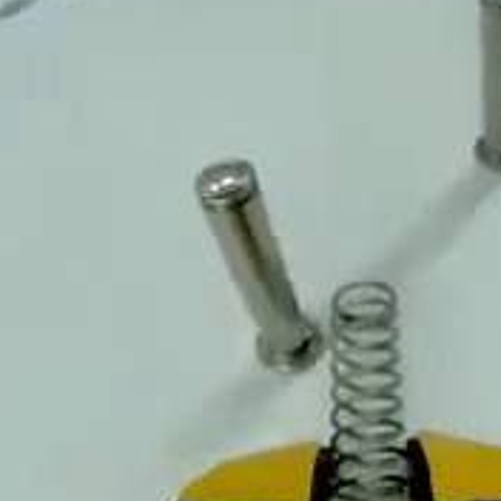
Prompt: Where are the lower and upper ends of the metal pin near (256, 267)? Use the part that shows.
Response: (299, 370) and (216, 163)

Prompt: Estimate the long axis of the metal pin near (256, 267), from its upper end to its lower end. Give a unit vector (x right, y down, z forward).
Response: [0.25, 0.65, 0.72]

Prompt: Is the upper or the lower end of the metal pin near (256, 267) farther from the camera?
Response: the lower end

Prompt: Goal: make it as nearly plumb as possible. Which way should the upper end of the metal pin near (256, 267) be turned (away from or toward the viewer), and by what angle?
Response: 0°

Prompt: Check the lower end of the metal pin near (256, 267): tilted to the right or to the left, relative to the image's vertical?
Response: to the right

